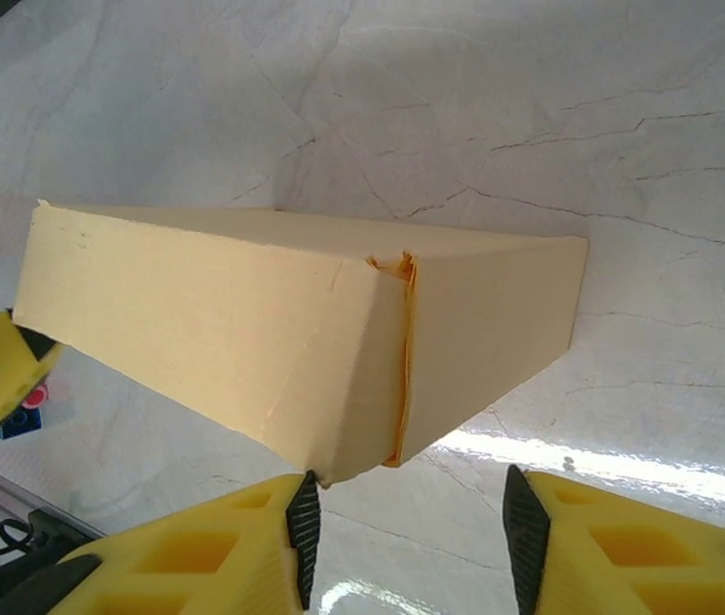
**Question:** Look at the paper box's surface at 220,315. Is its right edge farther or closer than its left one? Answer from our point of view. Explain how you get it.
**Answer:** Normal (right, down, forward): [-0.64, -0.02, -0.76]
Result: Closer.

